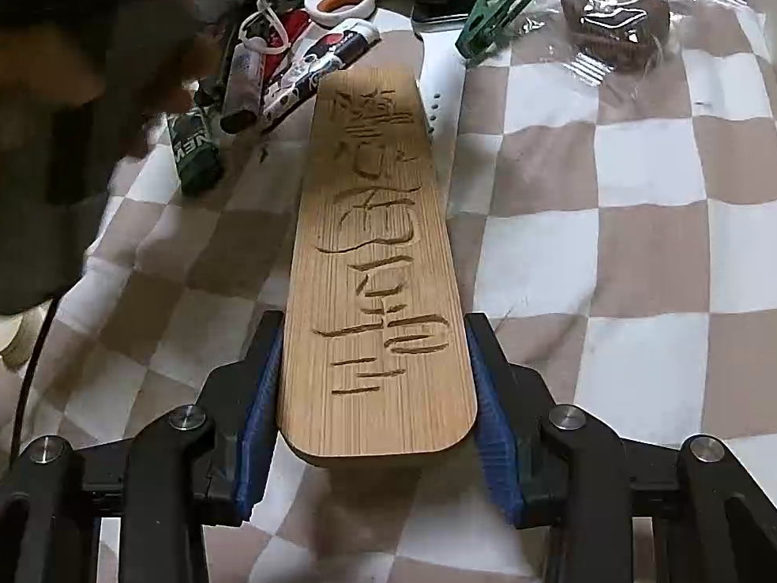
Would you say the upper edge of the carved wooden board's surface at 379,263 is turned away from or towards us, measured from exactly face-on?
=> away
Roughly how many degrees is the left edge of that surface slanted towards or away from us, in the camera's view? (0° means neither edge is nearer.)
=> away by 4°
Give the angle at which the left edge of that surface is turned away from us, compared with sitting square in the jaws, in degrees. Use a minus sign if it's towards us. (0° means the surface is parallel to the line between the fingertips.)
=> 4
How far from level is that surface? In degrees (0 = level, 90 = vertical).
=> 17°
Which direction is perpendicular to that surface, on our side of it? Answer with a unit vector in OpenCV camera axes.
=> [-0.04, -0.56, -0.83]
